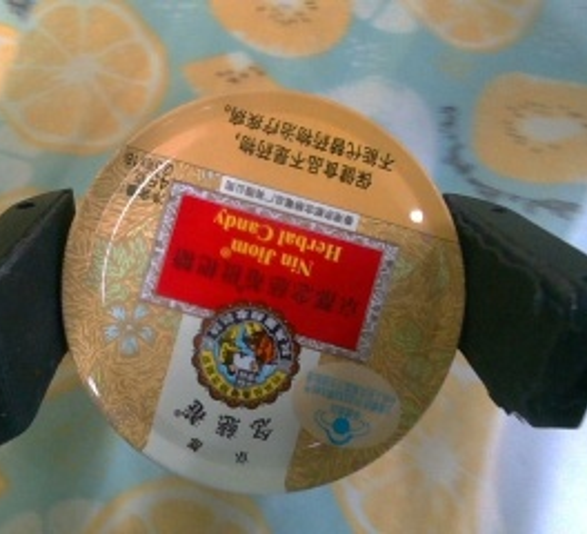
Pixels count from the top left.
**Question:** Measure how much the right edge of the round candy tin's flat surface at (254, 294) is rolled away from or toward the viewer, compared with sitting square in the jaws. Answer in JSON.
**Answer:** {"direction": "away", "degrees": 1}

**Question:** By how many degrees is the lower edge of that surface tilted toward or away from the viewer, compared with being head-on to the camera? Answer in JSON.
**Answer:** {"direction": "away", "degrees": 3}

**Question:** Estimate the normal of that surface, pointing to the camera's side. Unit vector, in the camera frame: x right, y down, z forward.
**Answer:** [0.16, -0.01, -0.99]

